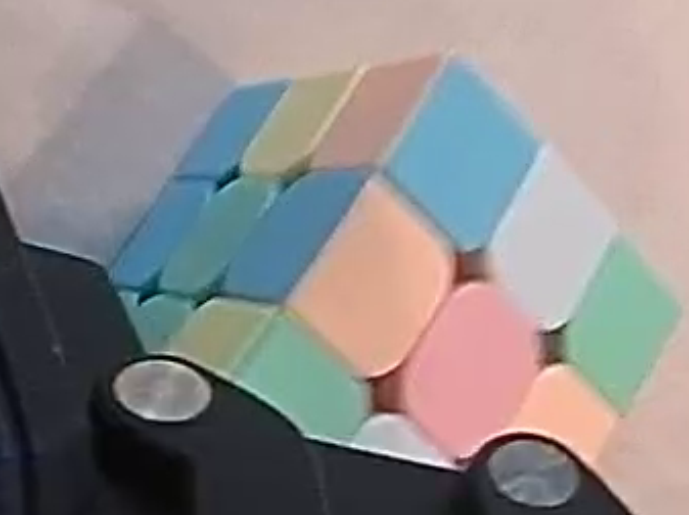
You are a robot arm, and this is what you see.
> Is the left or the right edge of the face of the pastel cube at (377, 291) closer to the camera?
Left
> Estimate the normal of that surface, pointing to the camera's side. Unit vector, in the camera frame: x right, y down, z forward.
(0.54, -0.04, -0.84)
